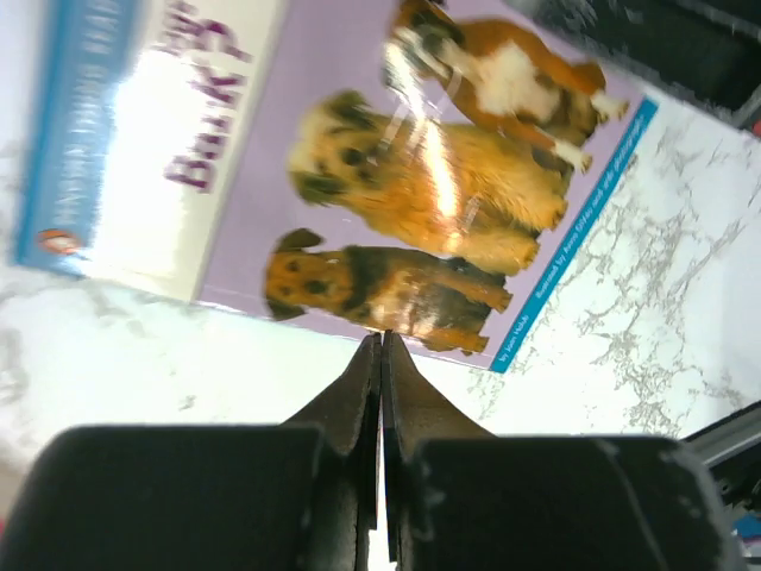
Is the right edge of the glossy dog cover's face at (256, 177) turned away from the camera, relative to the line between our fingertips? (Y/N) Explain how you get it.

Normal (right, down, forward): [0.24, 0.38, -0.89]
Line between the fingertips: [1.00, -0.01, -0.02]
Result: Y

